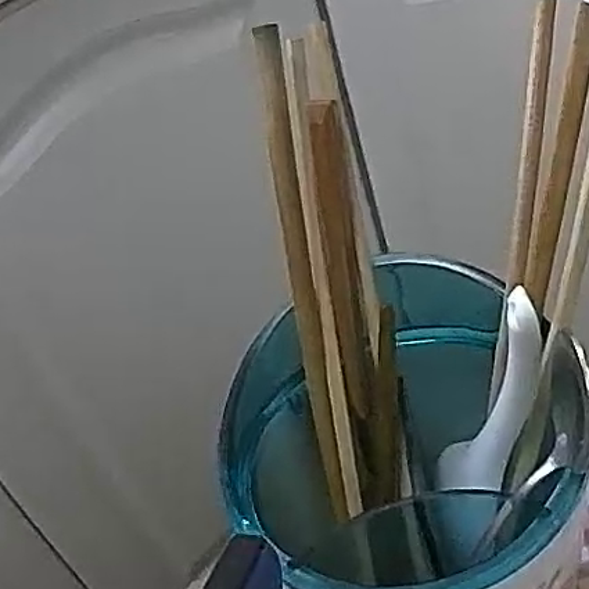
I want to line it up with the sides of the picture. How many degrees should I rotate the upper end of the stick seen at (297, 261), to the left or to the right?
turn it 8° right
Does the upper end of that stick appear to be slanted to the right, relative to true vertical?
yep
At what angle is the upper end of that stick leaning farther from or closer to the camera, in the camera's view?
13° closer
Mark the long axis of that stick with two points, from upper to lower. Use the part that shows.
(267, 24) and (336, 498)
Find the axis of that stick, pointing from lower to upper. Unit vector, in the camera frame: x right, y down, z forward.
(-0.15, -0.96, -0.24)
